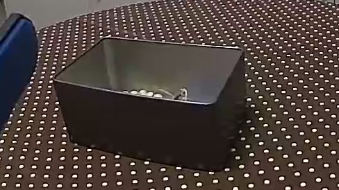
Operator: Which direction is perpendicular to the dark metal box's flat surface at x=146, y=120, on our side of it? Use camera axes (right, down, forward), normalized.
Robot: (-0.36, 0.54, -0.76)
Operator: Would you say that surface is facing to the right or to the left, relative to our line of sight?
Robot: left
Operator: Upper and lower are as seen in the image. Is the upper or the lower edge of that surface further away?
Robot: lower
